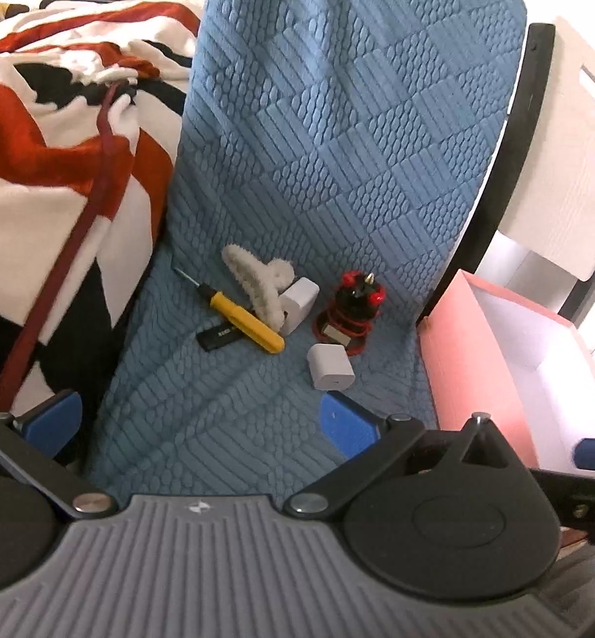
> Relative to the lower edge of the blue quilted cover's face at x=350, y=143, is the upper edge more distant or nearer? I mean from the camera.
nearer
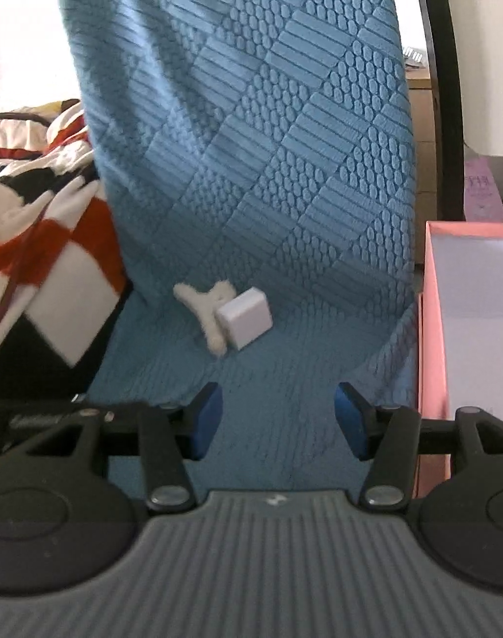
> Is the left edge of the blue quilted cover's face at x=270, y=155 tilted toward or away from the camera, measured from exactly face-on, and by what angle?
16° away
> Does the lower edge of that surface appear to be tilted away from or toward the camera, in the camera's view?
away
